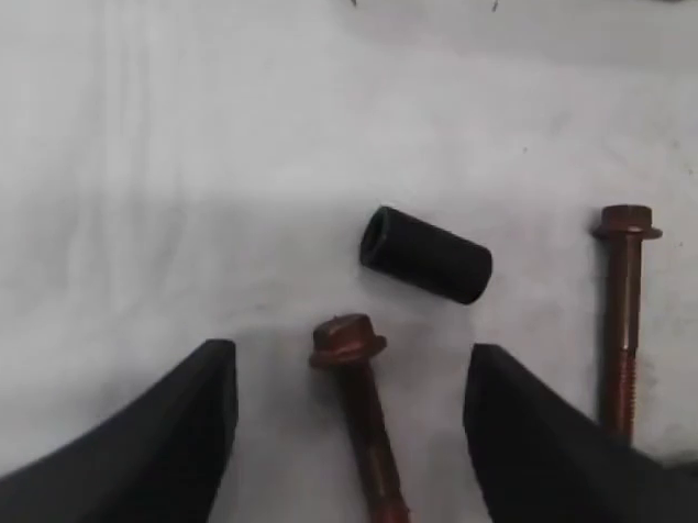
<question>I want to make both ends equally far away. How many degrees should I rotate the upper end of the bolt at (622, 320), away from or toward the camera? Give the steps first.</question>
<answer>Ends: upper (628, 205); lower (617, 441)
Axis, lower to upper (right, down, forward): (0.11, -0.99, 0.07)
Result: turn it toward the camera by 1 deg</answer>
